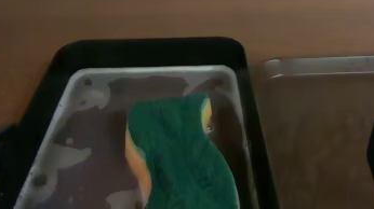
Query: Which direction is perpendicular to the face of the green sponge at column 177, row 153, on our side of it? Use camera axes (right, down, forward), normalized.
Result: (-0.05, -0.70, -0.71)
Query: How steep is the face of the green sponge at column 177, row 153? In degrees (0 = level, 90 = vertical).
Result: 2 degrees
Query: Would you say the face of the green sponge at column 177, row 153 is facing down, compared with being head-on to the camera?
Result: No
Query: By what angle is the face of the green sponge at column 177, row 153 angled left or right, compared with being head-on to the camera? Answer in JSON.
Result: {"direction": "left", "degrees": 5}
